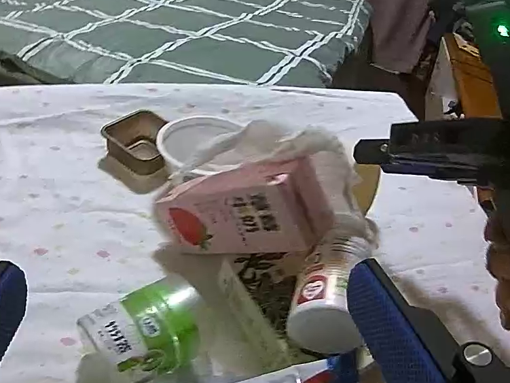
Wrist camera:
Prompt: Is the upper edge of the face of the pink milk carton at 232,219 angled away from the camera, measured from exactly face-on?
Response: No.

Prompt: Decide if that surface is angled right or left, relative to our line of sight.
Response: Left.

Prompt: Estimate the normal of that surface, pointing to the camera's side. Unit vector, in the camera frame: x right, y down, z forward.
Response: (-0.51, 0.50, -0.70)

